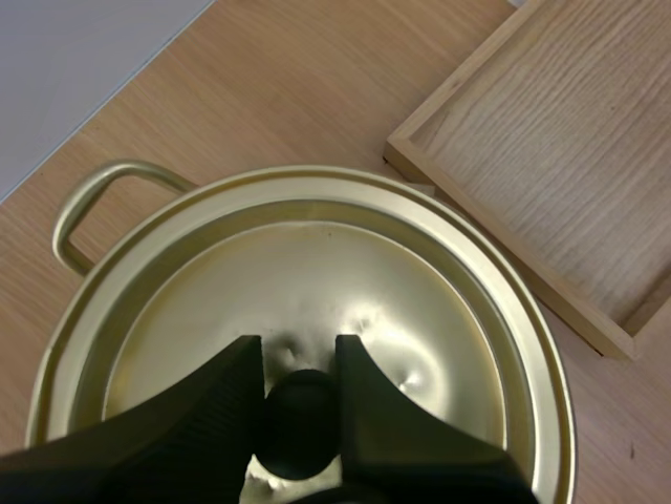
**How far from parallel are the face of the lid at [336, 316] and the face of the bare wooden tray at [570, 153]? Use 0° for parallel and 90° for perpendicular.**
2 degrees

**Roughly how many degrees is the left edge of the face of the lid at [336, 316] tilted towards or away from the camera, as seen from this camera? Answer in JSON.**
{"direction": "away", "degrees": 1}

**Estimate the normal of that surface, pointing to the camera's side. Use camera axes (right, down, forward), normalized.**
(-0.02, -0.15, -0.99)

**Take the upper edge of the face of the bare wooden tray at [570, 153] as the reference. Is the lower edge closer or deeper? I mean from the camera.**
Closer

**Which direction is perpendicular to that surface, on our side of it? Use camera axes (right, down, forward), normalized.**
(-0.06, -0.13, -0.99)

